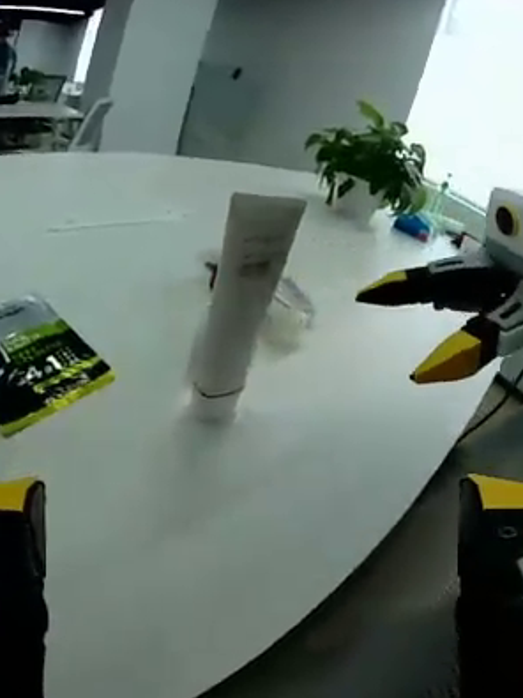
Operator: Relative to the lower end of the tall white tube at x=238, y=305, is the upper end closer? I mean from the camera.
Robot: Yes
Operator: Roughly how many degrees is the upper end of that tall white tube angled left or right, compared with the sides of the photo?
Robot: Right by 14°
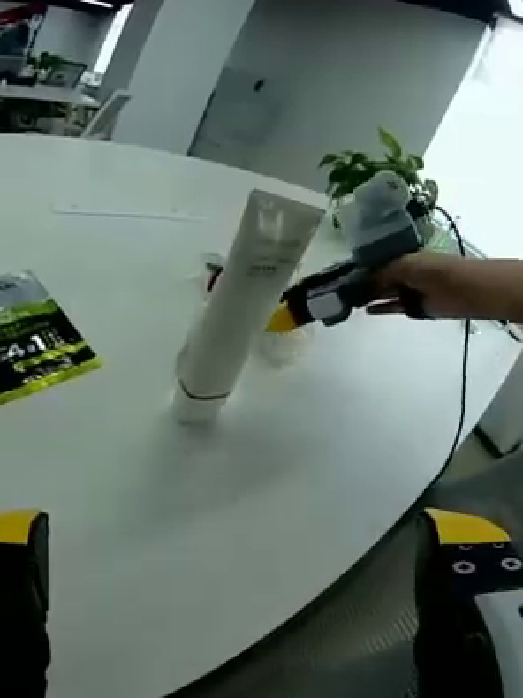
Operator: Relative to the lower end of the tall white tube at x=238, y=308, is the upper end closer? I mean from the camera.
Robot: Yes
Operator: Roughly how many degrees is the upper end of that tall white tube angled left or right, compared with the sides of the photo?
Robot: Right by 26°
